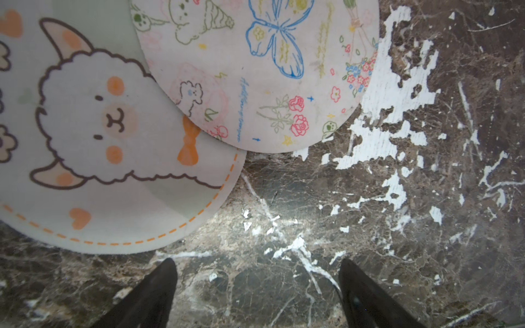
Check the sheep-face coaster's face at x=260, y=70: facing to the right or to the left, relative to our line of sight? right
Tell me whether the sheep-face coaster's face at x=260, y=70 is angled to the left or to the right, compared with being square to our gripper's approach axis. right
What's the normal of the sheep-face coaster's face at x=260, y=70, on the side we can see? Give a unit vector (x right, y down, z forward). x=0.27, y=0.16, z=-0.95
